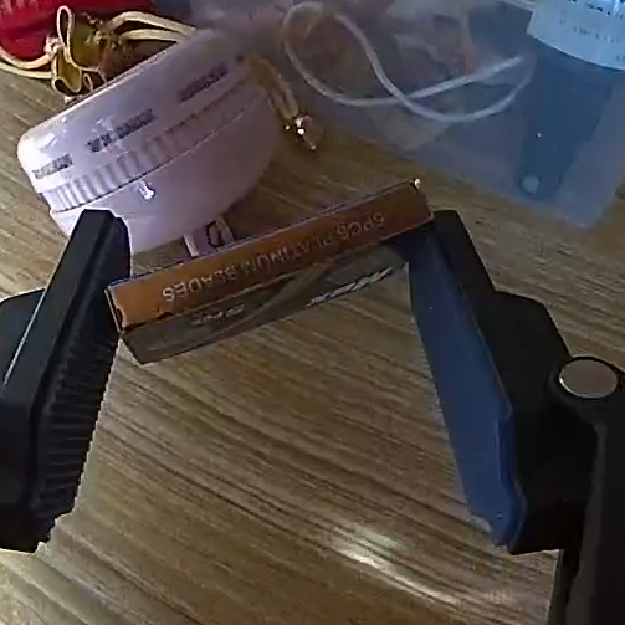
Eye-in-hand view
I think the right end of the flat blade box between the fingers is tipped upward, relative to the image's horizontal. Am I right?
Yes
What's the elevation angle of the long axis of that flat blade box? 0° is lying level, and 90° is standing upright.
0 deg
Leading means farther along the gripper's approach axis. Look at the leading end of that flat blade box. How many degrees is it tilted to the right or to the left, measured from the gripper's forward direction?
70 deg right
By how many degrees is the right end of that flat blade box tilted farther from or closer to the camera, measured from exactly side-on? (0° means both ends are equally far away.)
11 deg farther
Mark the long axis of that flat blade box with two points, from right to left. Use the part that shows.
(432, 210) and (117, 334)
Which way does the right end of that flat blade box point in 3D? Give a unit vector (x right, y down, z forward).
[0.90, -0.38, 0.20]
